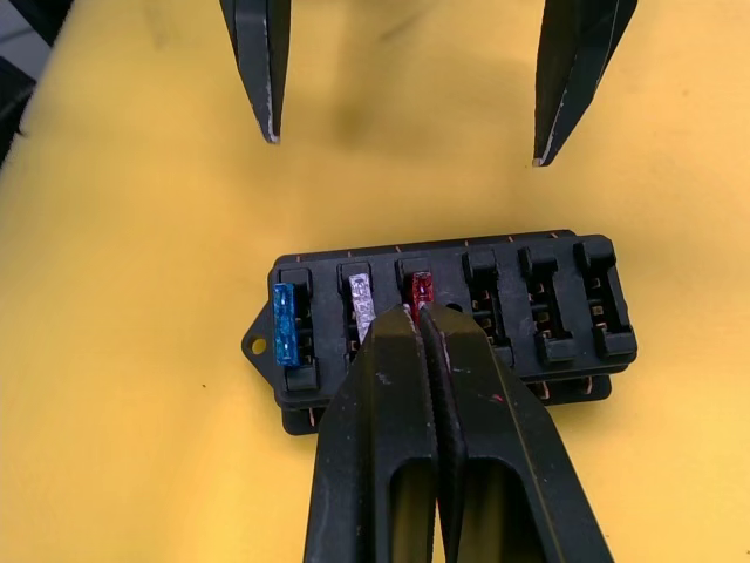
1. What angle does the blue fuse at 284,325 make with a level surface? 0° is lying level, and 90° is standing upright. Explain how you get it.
Ends: upper 282,283; lower 287,367
Axis, lower to upper (right, down, forward): (-0.11, -0.96, 0.27)
Up: (0.04, -0.28, -0.96)
Result: 0 deg.
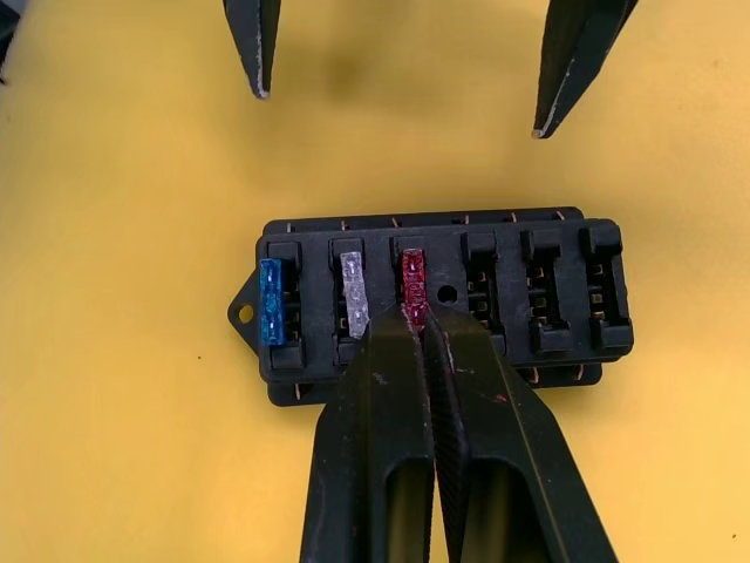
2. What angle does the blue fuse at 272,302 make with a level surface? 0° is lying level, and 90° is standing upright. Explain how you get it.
Ends: lower 274,345; upper 270,258
Axis, upper to lower (right, down, forward): (0.08, 0.99, -0.14)
Up: (0.06, -0.17, -0.98)
Result: 2 deg.
